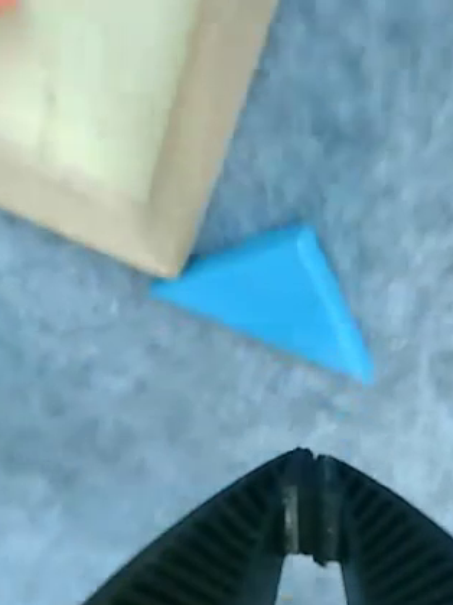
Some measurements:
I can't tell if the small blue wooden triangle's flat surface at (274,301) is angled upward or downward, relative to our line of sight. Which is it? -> down
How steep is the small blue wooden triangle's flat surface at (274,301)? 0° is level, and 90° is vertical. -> 6°
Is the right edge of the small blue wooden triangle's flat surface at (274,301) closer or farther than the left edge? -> closer
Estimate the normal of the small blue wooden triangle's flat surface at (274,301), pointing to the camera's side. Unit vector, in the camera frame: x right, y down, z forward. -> (-0.28, 0.62, -0.73)
